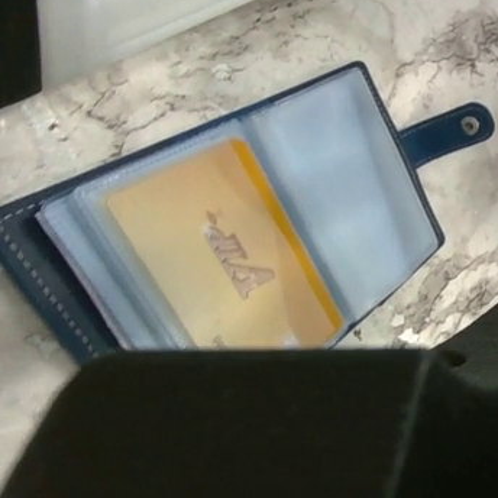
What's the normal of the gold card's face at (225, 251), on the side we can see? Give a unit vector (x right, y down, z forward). x=0.58, y=-0.13, z=-0.80
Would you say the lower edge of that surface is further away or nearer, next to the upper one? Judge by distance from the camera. Nearer
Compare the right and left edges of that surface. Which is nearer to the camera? The left edge
